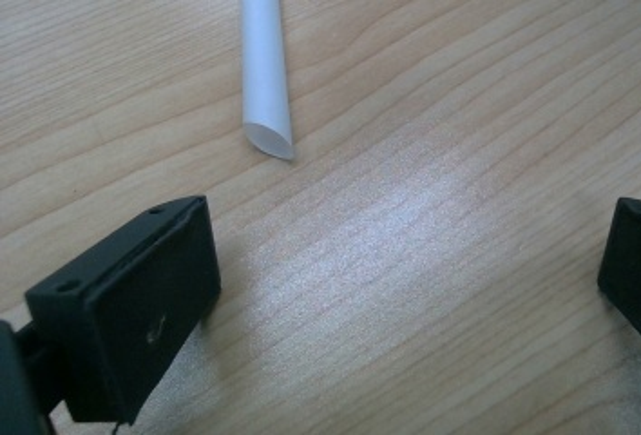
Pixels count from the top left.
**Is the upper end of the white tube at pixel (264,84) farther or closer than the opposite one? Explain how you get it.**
Ends: upper (259,0); lower (269,159)
Axis, lower to upper (right, down, forward): x=-0.11, y=-0.90, z=0.42
Result: Farther

